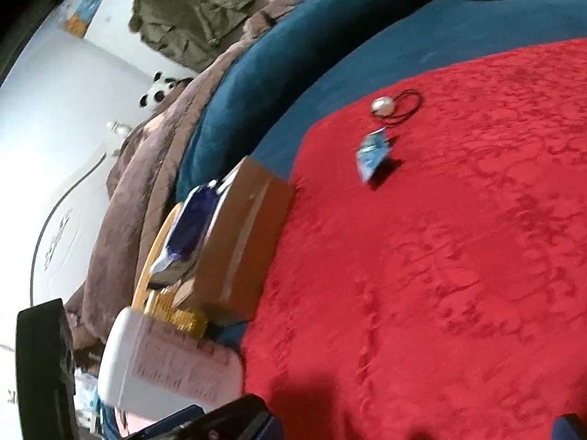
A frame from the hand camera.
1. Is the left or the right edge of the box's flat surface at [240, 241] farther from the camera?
The right edge
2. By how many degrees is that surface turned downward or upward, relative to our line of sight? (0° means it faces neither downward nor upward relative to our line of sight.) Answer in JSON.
{"direction": "up", "degrees": 19}
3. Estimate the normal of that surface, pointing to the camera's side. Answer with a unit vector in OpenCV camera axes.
(0.55, -0.33, -0.77)
